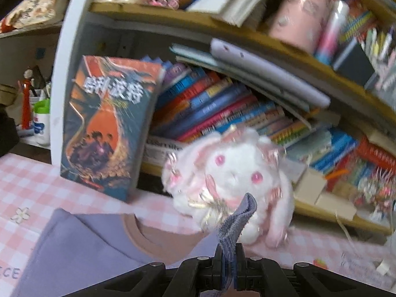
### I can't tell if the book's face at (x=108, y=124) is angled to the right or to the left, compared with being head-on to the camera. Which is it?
left

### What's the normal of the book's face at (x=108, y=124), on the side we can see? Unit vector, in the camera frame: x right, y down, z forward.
[-0.17, 0.11, -0.98]

